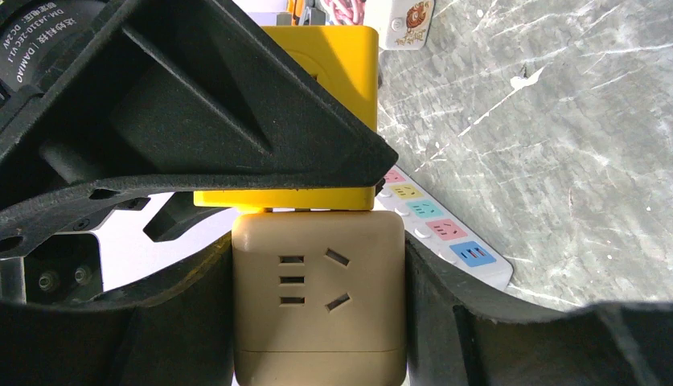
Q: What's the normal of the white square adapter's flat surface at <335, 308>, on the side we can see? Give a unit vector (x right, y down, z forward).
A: x=-0.03, y=-0.05, z=-1.00
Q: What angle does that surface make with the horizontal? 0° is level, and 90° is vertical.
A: 69°
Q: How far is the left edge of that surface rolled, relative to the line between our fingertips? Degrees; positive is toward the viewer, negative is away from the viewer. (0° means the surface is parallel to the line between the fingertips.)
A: -1
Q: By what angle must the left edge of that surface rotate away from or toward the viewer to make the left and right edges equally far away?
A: turn it 2° toward the viewer
